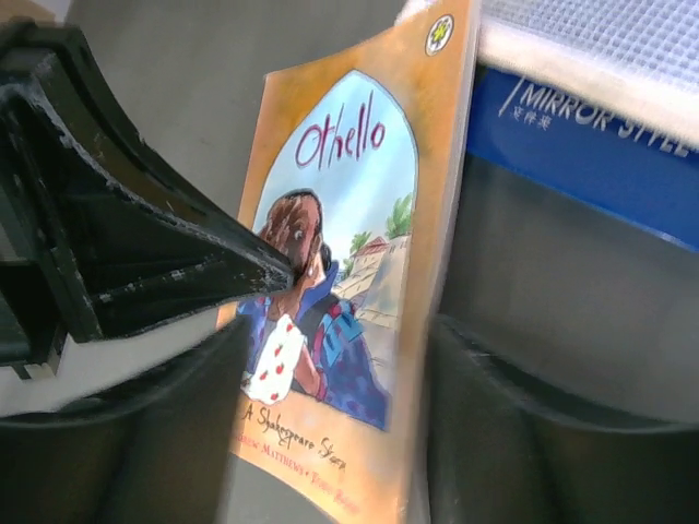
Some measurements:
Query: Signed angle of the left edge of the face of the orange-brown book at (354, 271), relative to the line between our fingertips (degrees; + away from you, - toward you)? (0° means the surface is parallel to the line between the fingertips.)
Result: 44
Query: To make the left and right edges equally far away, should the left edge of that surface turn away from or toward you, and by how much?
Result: Turn it 43° toward me.
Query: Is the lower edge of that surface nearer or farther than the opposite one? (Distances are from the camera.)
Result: Nearer.
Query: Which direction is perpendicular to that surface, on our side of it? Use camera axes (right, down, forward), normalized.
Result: [-0.68, -0.17, -0.72]
